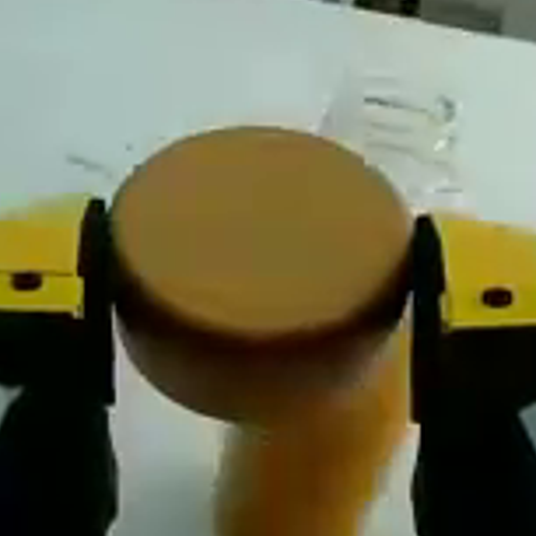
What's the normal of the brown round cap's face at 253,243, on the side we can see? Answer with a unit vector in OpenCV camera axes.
[0.05, -0.58, -0.81]

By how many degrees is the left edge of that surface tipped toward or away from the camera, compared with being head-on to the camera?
3° toward the camera

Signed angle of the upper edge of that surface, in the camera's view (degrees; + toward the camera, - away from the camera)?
-37

